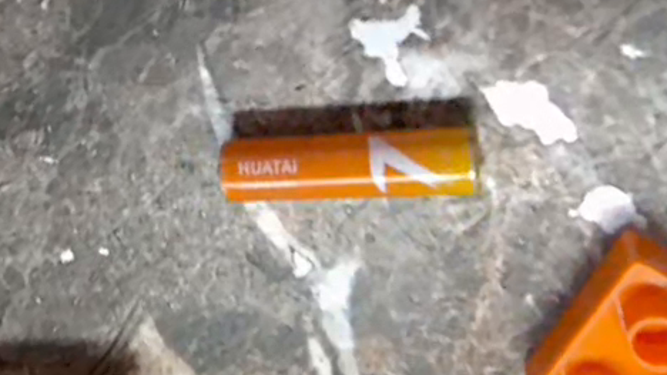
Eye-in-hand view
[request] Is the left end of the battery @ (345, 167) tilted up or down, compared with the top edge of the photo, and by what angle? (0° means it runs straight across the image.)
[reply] Down by 3 degrees.
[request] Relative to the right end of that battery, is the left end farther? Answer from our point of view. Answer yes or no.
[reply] Yes.
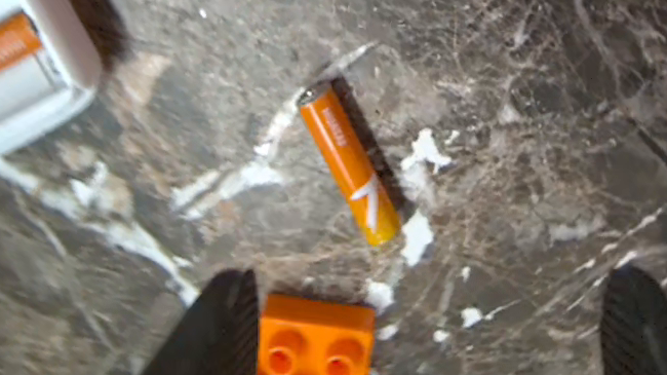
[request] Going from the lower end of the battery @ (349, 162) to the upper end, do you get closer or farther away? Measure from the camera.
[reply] Closer.
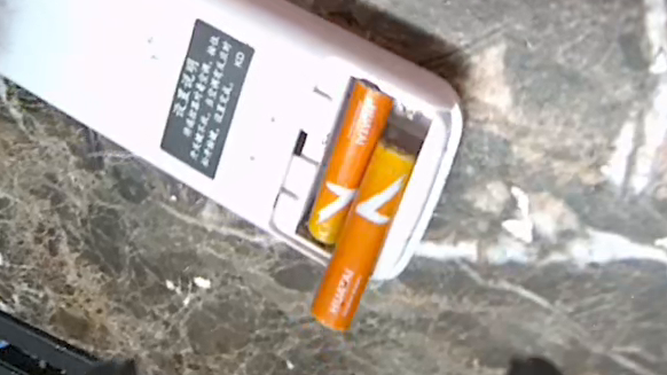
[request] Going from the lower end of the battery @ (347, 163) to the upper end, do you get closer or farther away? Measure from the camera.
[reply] Closer.
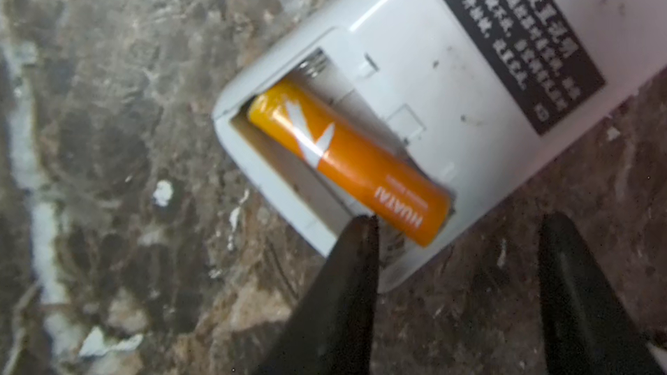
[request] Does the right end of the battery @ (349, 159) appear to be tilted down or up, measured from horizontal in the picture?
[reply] Down.
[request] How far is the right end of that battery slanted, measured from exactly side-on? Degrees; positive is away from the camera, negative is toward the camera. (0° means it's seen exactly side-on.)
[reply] 10
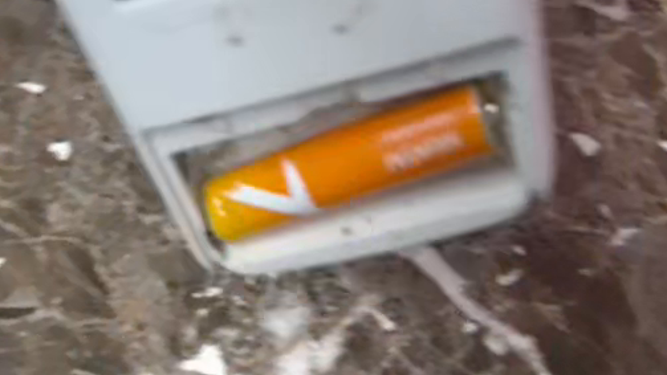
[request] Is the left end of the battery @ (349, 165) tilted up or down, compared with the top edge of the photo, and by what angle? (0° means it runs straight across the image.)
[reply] Down by 20 degrees.
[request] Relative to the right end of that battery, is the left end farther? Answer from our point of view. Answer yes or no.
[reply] Yes.
